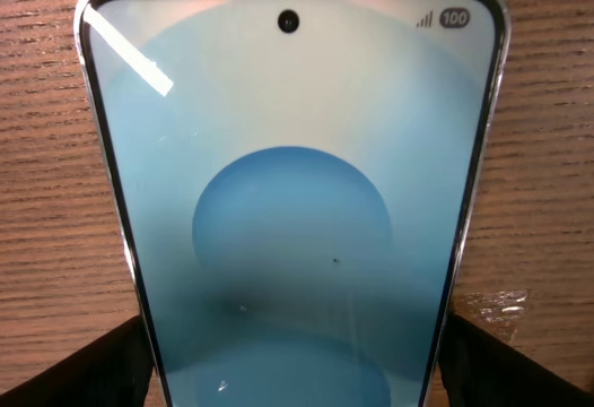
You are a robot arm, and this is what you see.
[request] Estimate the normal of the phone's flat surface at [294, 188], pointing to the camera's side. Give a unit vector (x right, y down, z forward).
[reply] [-0.02, 0.40, -0.92]
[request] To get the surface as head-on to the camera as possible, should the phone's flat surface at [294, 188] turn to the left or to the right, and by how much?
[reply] Turn it 2° right.
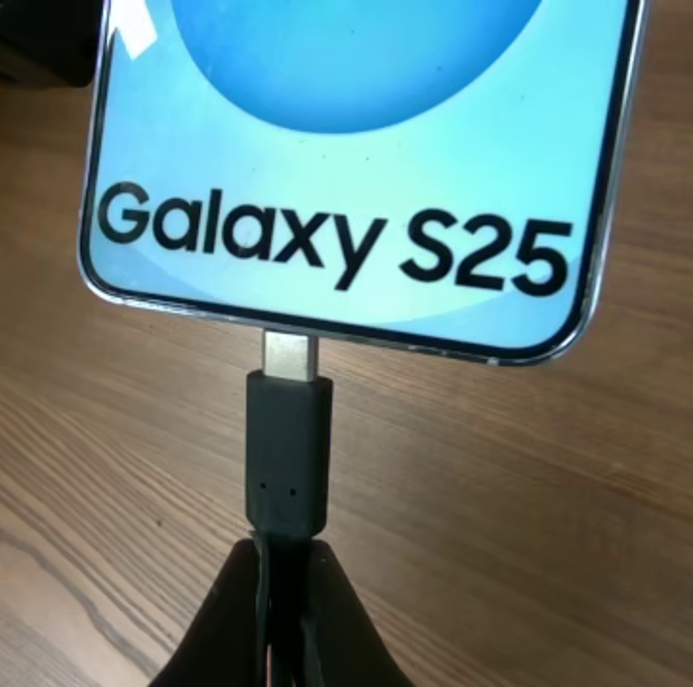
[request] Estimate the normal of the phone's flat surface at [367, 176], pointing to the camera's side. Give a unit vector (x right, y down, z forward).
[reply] [-0.21, 0.02, -0.98]
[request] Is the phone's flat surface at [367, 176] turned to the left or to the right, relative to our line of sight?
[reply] Left.
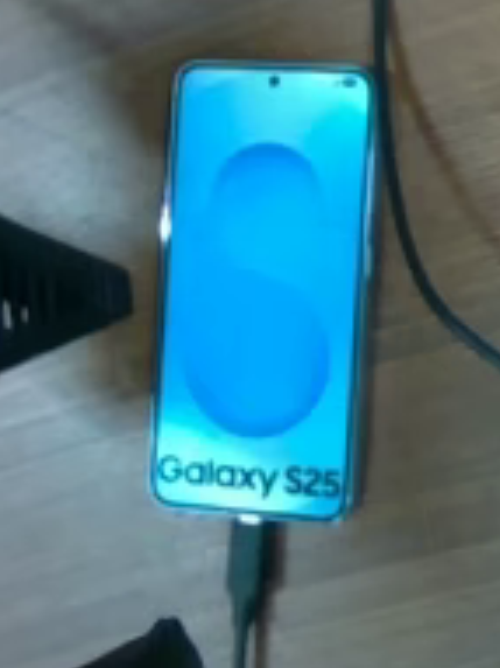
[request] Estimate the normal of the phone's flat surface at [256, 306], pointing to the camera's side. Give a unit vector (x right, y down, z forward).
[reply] [-0.51, 0.01, -0.86]
